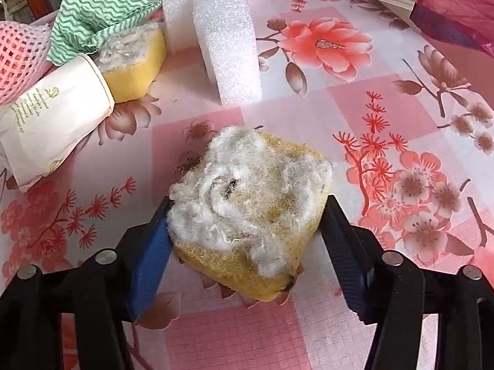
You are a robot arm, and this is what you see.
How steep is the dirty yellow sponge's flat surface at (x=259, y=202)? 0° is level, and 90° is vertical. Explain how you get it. Normal (right, down, forward): [-0.04, -0.44, -0.90]
Up: [-0.12, -0.49, -0.87]
Result: 6°.
